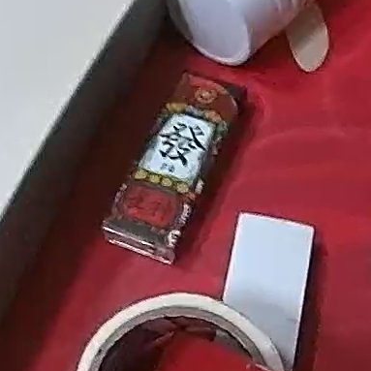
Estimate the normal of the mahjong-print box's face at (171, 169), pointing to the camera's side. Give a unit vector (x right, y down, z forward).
x=-0.03, y=-0.48, z=-0.88
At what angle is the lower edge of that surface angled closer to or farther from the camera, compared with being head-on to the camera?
30 degrees closer to the camera
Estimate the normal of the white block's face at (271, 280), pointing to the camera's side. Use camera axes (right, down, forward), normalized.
x=-0.06, y=-0.49, z=-0.87
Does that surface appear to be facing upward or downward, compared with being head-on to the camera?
Upward
